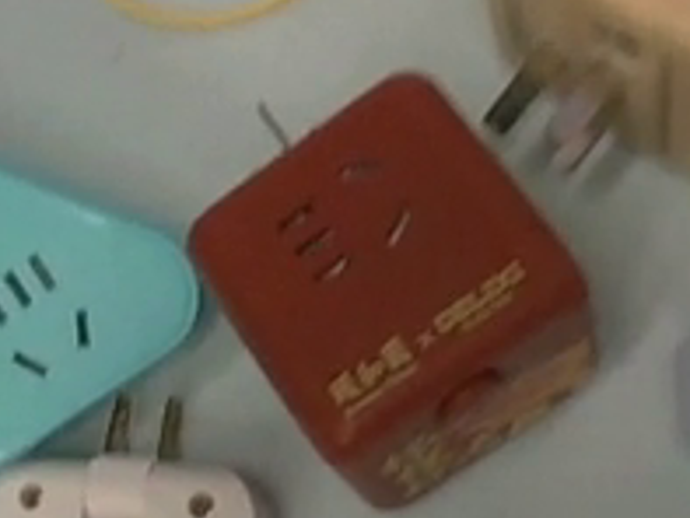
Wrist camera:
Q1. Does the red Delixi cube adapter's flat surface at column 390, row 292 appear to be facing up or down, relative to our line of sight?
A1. Up

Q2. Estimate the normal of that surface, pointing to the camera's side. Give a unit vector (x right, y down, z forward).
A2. x=-0.19, y=-0.38, z=-0.91

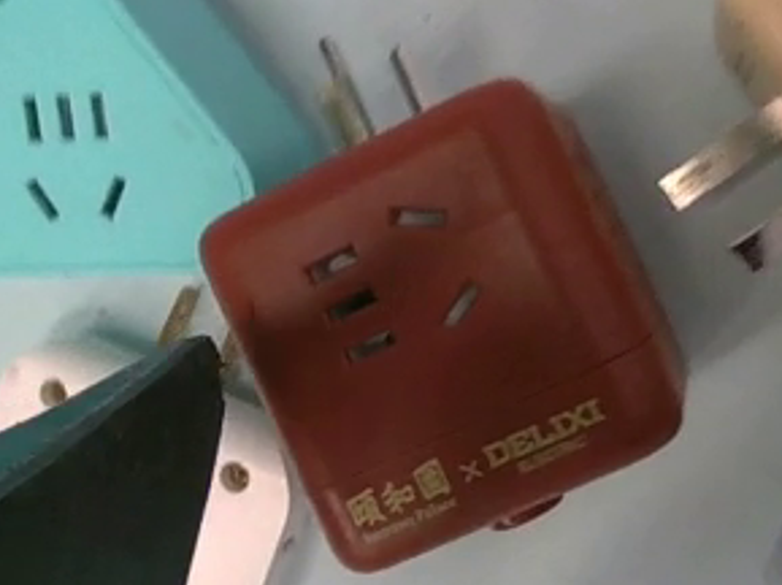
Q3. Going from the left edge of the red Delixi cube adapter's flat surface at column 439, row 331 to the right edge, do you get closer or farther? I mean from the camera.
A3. Closer

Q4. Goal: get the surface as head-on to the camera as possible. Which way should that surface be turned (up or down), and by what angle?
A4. Turn it 5° up

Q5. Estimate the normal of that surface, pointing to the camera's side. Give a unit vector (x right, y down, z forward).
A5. x=-0.27, y=0.05, z=-0.96

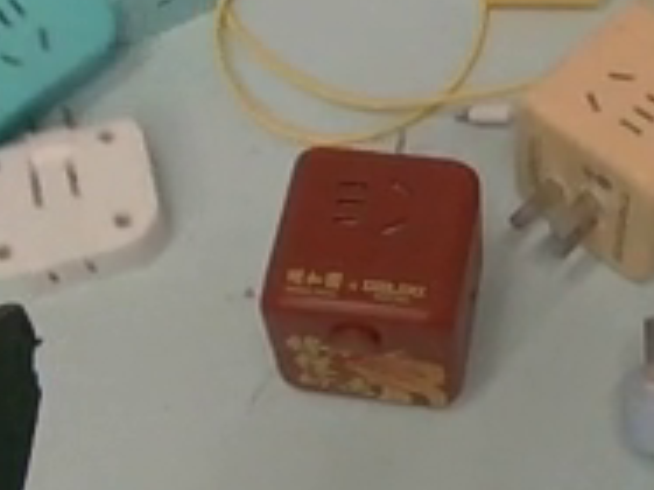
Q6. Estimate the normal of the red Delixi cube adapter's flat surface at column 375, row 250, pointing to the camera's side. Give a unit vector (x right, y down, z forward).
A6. x=-0.12, y=-0.53, z=-0.84

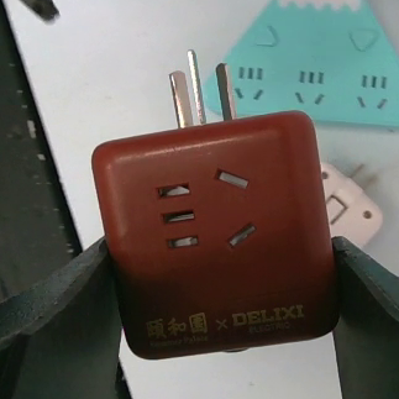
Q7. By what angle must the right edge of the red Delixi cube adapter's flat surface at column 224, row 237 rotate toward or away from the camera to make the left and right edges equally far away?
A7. Turn it 3° away from the camera

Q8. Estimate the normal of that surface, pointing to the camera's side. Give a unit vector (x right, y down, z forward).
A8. x=-0.10, y=0.12, z=-0.99

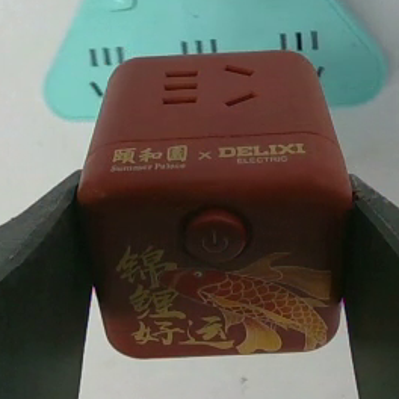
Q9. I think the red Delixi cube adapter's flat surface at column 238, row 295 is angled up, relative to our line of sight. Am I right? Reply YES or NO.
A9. NO

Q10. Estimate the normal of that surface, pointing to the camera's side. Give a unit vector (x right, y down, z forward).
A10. x=-0.03, y=0.58, z=-0.82

